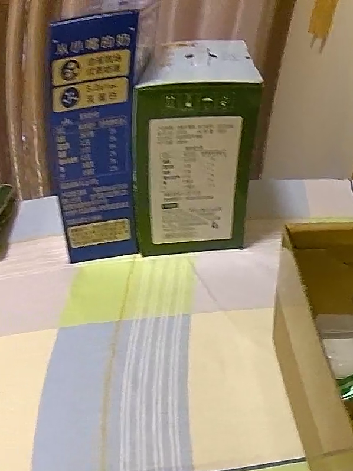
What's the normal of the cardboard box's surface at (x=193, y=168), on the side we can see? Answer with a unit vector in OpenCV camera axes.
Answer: [-0.01, 0.55, -0.83]
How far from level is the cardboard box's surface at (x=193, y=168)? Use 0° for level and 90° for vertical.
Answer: 90°
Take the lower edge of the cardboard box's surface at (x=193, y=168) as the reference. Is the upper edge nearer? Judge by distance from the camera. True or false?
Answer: true
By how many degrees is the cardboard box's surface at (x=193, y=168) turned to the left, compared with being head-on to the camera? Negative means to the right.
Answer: 0
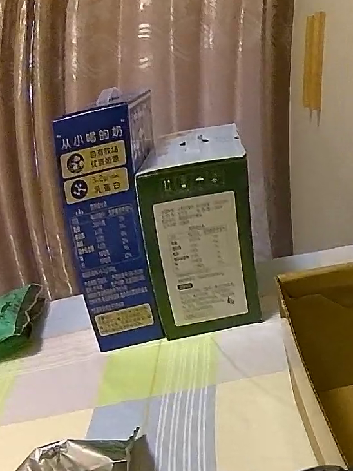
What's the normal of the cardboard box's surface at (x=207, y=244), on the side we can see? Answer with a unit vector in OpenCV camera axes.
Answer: [-0.06, 0.34, -0.94]
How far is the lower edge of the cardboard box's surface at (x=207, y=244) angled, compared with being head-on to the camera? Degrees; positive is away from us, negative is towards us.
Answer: 21
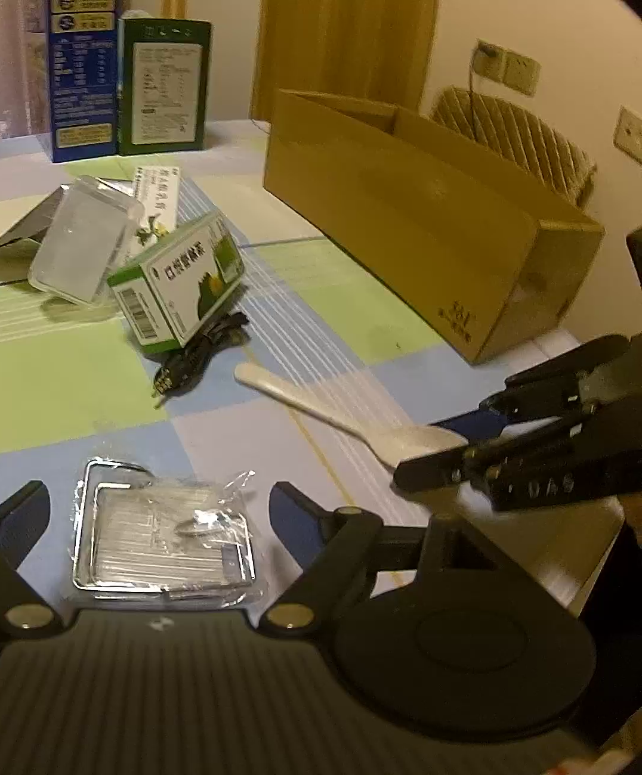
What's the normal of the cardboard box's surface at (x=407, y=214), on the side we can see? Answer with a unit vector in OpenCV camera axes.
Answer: [-0.79, 0.27, -0.55]
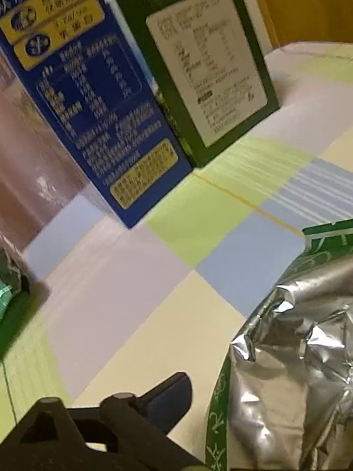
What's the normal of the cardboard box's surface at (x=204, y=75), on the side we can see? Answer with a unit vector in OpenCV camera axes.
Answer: [0.50, 0.34, -0.80]
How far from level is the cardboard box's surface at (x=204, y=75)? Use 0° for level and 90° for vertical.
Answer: 90°
